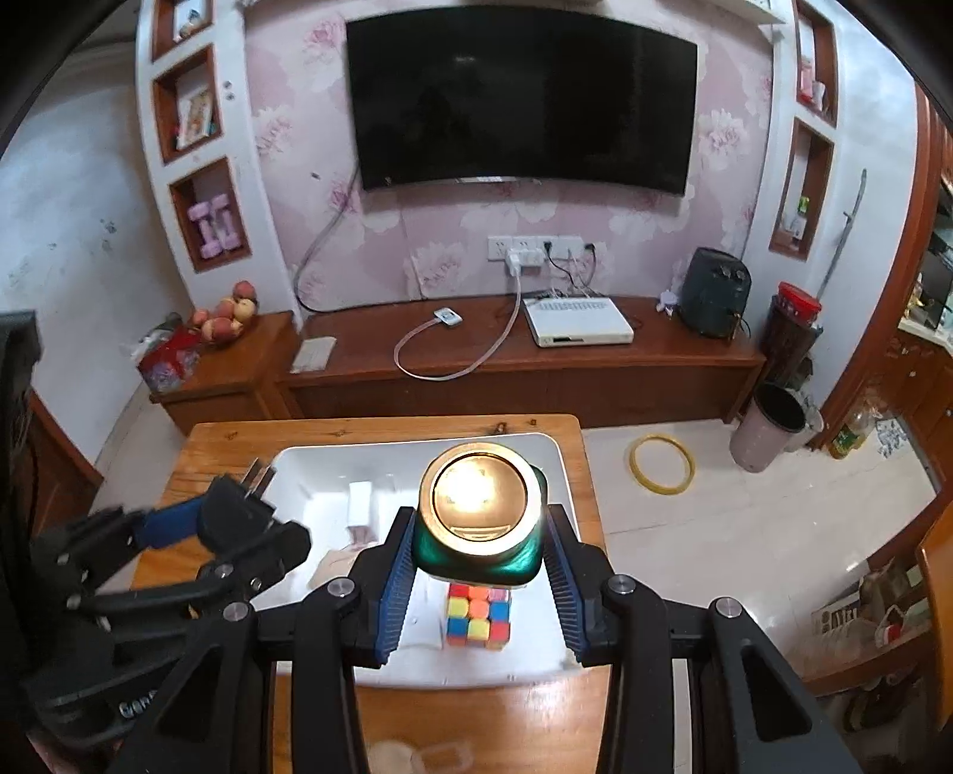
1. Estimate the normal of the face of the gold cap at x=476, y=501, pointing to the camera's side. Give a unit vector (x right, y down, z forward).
x=-0.02, y=-0.53, z=-0.85
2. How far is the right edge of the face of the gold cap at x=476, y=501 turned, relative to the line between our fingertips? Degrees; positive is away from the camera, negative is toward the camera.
-1
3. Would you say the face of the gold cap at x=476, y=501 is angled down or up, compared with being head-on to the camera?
Up.
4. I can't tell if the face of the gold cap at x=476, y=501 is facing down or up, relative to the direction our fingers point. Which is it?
Up.
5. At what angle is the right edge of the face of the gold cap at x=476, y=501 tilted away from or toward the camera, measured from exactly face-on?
Toward the camera by 1 degree.
